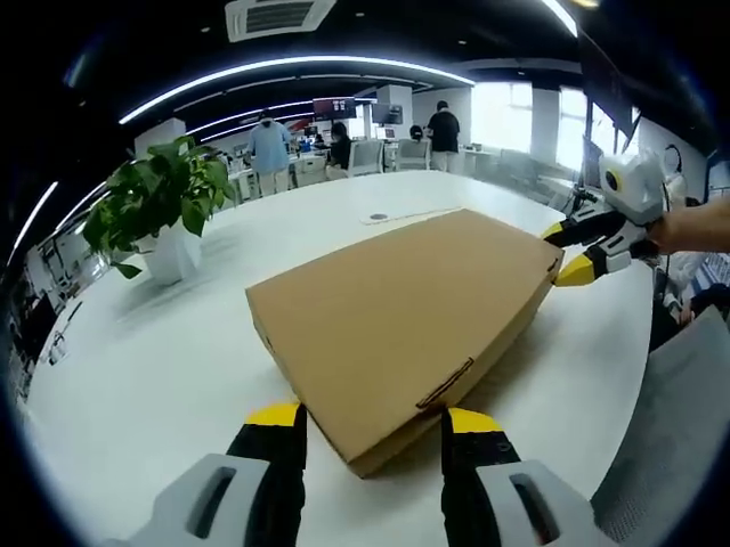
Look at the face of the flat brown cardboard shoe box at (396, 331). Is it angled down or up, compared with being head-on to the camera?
up

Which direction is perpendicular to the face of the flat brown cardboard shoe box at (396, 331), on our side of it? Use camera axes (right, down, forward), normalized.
[-0.05, -0.83, -0.56]

